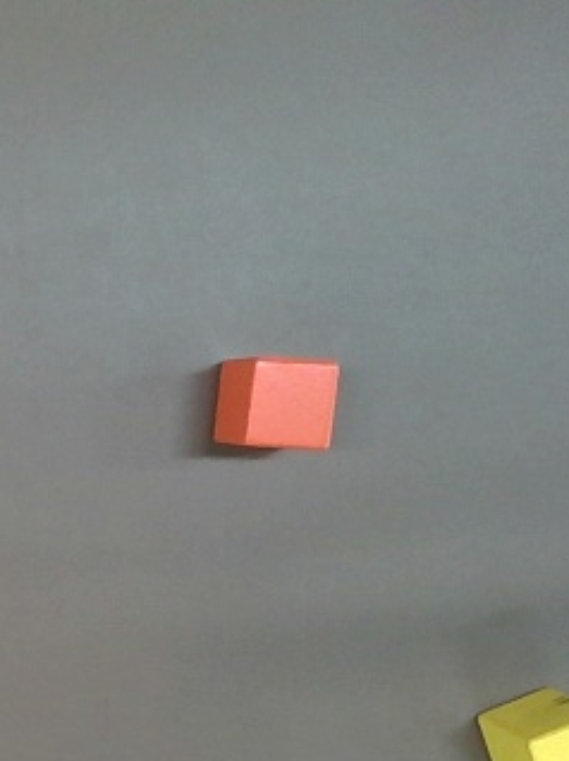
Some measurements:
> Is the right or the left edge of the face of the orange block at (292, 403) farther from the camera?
The right edge.
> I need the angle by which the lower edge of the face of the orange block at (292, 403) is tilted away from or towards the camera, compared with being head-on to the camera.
Towards the camera by 4 degrees.
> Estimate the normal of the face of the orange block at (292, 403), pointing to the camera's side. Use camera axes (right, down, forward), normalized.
[0.40, -0.09, -0.91]
